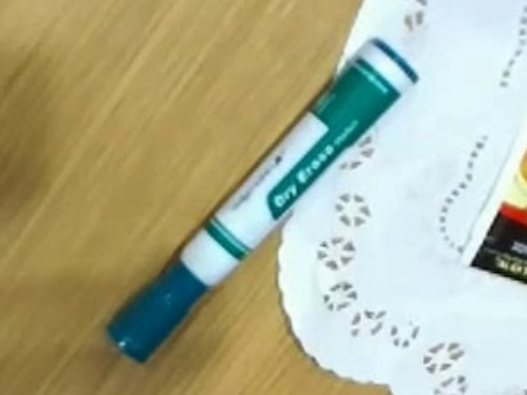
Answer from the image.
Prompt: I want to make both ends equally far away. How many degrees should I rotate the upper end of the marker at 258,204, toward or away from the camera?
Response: turn it away from the camera by 5 degrees

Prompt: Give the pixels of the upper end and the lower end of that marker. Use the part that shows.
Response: 398,53 and 120,351

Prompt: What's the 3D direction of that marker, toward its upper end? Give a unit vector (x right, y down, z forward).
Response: x=0.68, y=-0.73, z=-0.09

